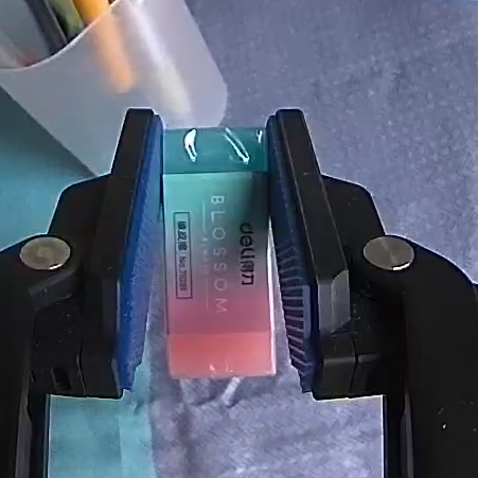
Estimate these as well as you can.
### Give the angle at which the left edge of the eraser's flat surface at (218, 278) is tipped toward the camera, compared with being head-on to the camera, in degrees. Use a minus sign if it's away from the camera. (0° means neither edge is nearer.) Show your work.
Normal (right, down, forward): x=0.04, y=0.18, z=-0.98
Result: 0

